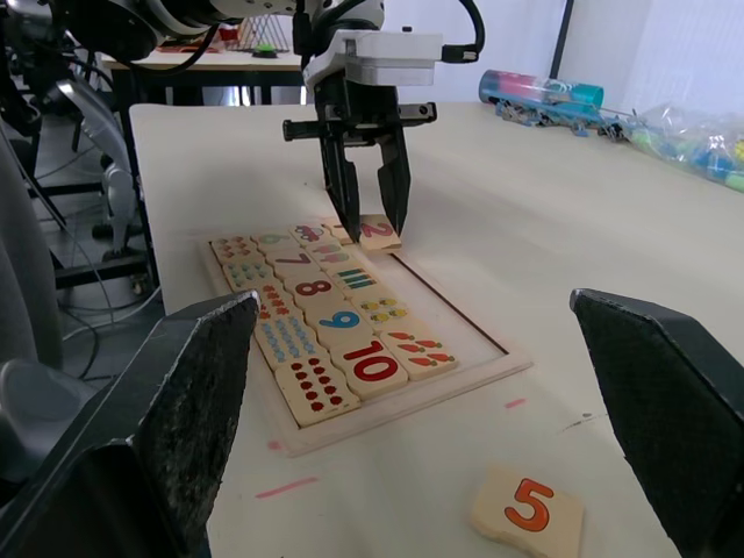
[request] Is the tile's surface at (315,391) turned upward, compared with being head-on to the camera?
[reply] Yes.
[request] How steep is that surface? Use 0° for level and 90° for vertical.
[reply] 3°.
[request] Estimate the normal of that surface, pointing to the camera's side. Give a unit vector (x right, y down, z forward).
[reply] x=0.05, y=-0.83, z=-0.55
